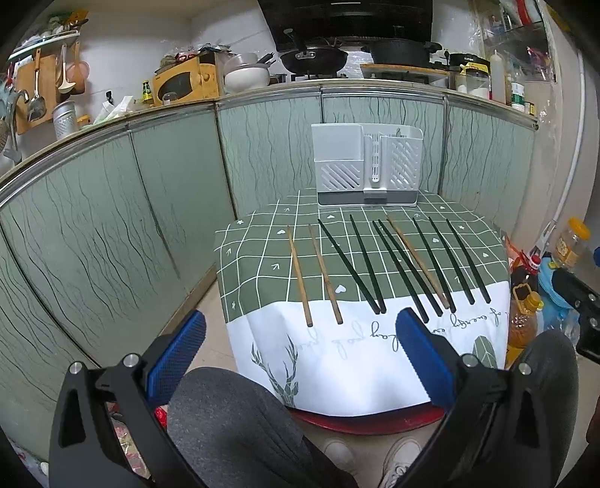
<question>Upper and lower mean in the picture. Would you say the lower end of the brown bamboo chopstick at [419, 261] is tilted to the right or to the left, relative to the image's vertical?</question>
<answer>Right</answer>
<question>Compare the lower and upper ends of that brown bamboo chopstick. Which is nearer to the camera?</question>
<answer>Lower</answer>
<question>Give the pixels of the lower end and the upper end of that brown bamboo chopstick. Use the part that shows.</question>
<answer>[449, 307] and [386, 216]</answer>
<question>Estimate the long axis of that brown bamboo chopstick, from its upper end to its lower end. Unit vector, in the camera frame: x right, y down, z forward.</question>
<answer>(0.09, 0.58, -0.81)</answer>
